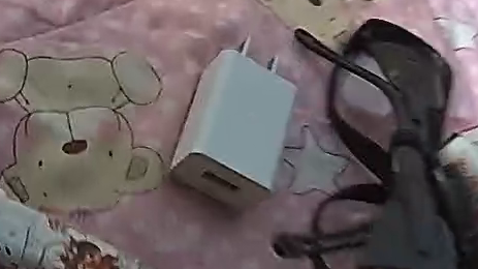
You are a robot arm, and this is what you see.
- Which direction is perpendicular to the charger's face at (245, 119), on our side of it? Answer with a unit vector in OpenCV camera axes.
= x=0.46, y=-0.40, z=-0.80
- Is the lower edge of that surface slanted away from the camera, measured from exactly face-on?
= Nope
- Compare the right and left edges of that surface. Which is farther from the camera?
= The right edge
